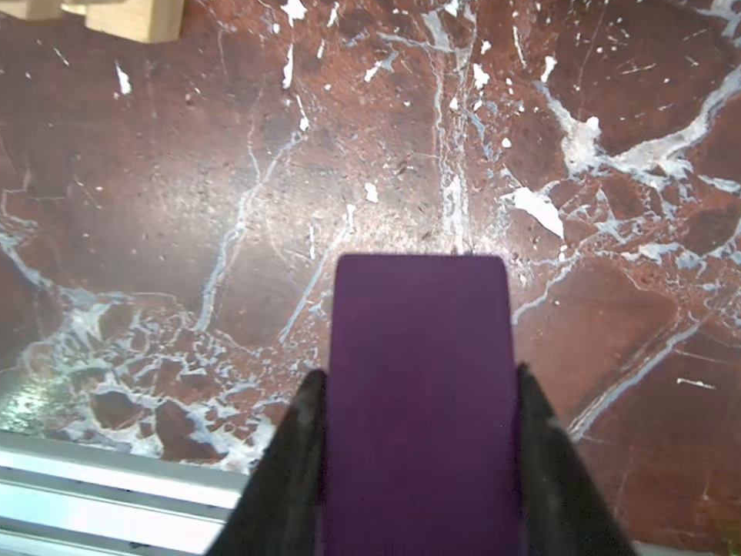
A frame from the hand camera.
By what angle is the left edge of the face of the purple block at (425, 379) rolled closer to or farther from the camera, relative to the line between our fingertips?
4 degrees farther from the camera

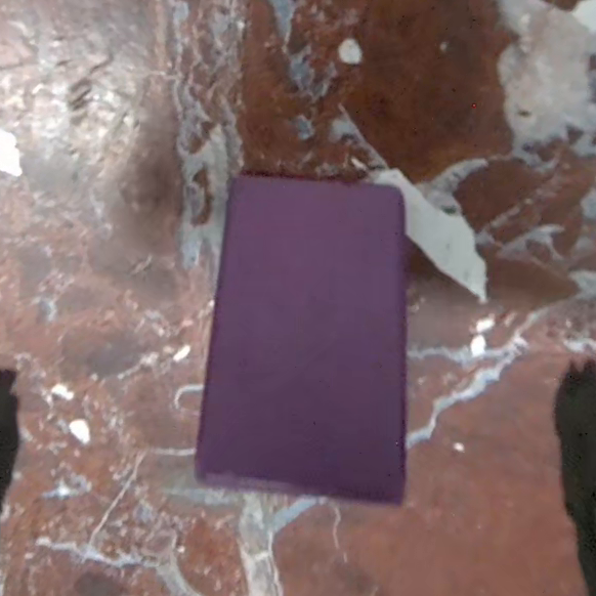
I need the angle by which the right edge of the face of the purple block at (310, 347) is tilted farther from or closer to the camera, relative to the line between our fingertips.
4 degrees closer to the camera

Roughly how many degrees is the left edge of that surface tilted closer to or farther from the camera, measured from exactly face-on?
2 degrees farther from the camera

